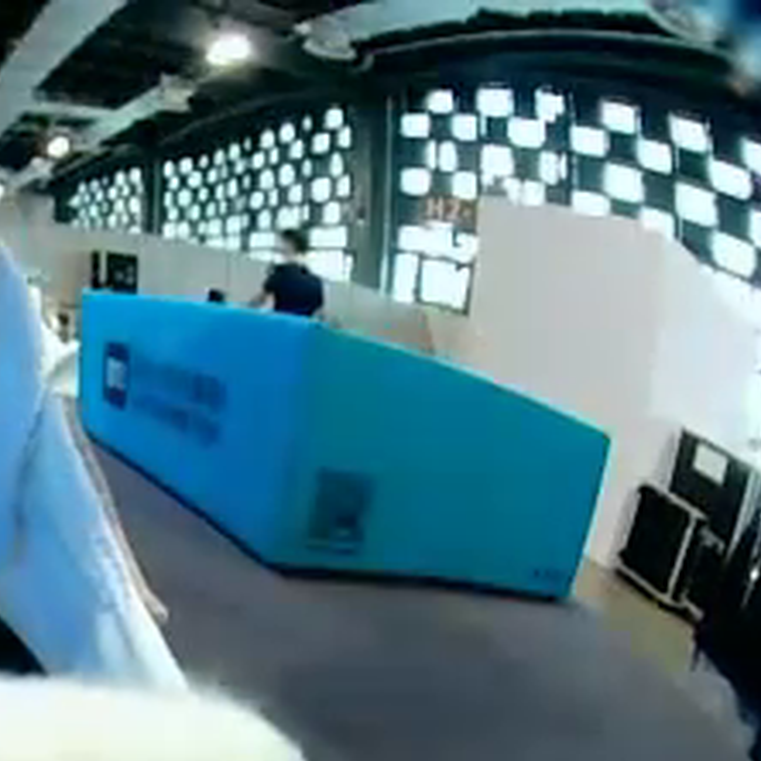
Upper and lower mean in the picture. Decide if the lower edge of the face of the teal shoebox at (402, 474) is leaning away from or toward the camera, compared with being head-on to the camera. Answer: away from the camera
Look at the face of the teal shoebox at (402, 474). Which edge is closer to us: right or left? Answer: the left edge
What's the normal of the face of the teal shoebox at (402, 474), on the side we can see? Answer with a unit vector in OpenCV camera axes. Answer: [0.63, 0.18, -0.76]
